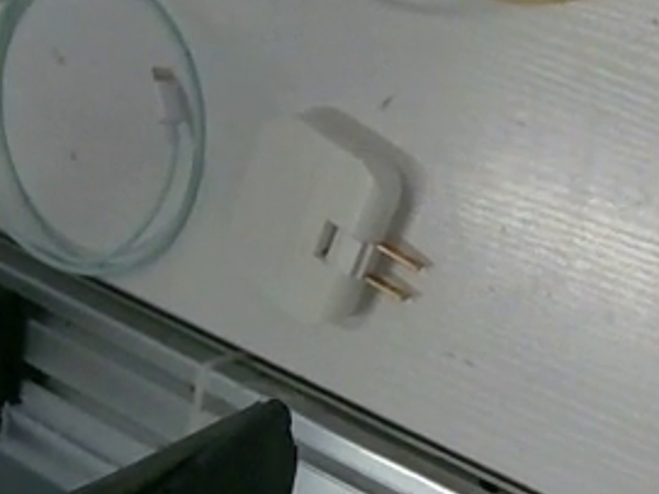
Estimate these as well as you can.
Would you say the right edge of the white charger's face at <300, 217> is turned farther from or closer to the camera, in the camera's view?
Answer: Closer to the camera
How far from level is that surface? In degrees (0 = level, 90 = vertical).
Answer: 1 degree
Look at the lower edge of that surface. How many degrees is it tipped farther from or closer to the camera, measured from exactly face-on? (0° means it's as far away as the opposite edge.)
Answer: 7 degrees farther from the camera
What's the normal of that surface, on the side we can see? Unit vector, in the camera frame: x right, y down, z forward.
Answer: [-0.64, 0.12, -0.76]
